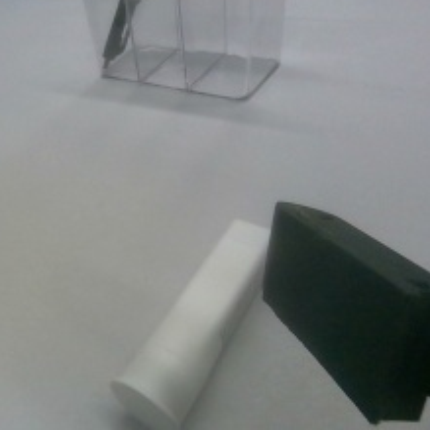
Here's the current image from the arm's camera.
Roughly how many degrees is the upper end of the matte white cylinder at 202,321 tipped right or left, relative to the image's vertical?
Right by 30°.

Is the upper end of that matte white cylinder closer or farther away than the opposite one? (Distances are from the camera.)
Farther away.

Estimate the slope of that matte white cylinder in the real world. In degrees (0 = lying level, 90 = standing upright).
2°.

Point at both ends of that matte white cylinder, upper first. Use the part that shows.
258,223 and 142,423

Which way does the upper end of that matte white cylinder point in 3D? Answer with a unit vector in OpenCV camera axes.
(0.41, -0.64, 0.65)

